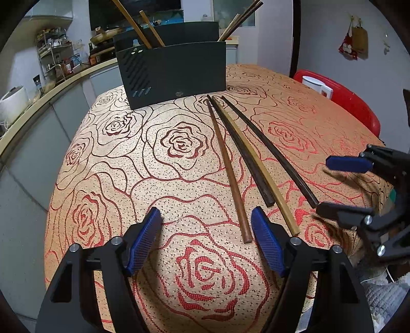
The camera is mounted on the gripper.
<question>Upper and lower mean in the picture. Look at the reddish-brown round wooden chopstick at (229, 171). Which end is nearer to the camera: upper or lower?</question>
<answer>The lower end.</answer>
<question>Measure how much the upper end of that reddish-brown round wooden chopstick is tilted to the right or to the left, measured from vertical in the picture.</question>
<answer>16° to the left.</answer>
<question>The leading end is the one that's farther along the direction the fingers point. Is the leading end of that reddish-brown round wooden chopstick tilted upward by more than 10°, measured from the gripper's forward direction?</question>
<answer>Yep.</answer>
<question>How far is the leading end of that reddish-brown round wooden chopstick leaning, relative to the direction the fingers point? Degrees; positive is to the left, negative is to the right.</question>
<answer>7</answer>
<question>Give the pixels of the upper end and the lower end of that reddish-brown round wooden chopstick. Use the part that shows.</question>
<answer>(207, 100) and (248, 243)</answer>
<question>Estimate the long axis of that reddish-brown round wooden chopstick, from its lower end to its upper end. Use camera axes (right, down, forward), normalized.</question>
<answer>x=-0.11, y=-0.72, z=0.69</answer>
